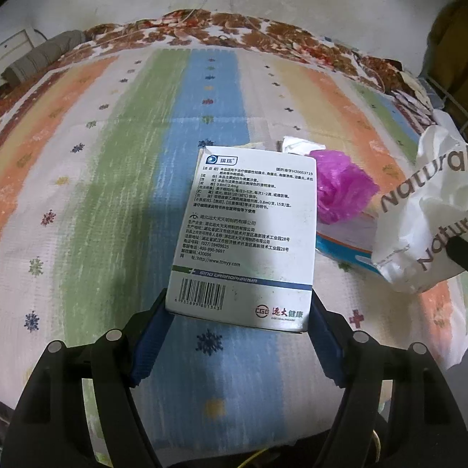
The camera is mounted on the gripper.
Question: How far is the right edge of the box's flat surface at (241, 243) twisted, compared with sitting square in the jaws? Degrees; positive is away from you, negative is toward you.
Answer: -4

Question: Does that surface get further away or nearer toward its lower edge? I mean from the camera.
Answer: Nearer

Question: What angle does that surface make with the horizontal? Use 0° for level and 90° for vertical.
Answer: 15°

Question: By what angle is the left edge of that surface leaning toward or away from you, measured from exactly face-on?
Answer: 2° away from me

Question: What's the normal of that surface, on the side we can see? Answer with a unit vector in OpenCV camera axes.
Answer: (-0.06, -0.32, -0.95)

